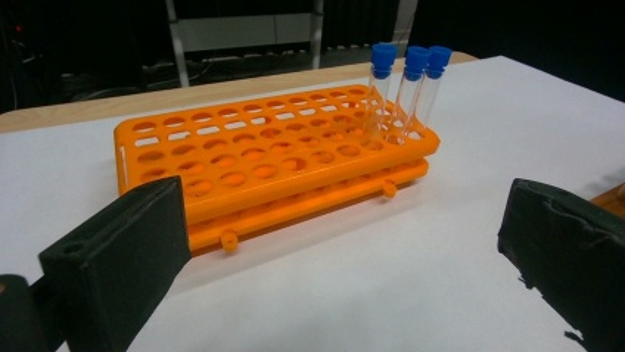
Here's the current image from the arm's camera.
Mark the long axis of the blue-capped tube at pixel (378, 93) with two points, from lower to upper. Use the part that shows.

(371, 139) and (385, 43)

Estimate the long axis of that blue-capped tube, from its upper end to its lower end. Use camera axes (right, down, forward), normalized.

[0.02, 0.73, 0.69]

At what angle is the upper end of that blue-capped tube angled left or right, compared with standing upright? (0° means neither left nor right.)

4 deg left.

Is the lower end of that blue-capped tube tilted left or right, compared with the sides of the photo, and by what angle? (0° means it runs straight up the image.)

8 deg left.

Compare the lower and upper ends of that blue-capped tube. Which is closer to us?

Upper.

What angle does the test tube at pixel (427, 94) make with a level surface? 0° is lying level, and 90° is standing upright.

83 deg.

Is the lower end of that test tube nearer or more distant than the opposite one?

More distant.

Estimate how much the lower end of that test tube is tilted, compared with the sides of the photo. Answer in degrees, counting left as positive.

17

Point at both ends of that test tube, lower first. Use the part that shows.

(414, 137) and (441, 46)

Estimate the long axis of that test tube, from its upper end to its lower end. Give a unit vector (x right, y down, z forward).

[-0.10, 0.84, 0.54]

